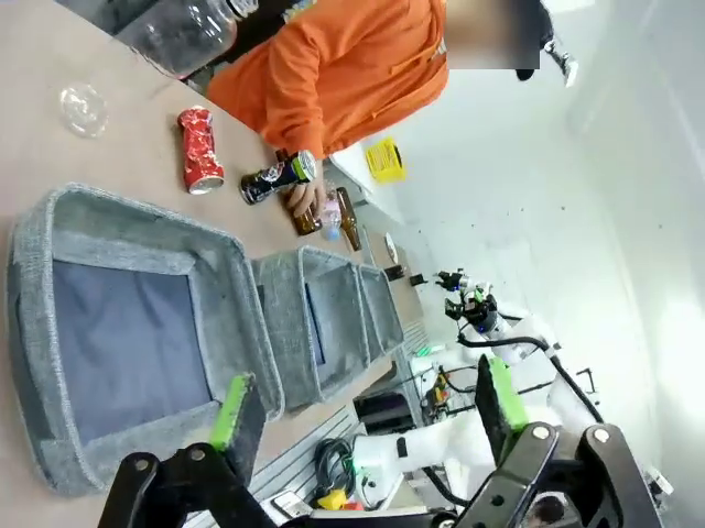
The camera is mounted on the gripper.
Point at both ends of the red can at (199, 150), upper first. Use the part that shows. (193, 107) and (206, 192)
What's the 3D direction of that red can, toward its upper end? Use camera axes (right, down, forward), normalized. (-0.27, -0.96, 0.10)
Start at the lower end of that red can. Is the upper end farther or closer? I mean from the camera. farther
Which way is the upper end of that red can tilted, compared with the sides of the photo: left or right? left
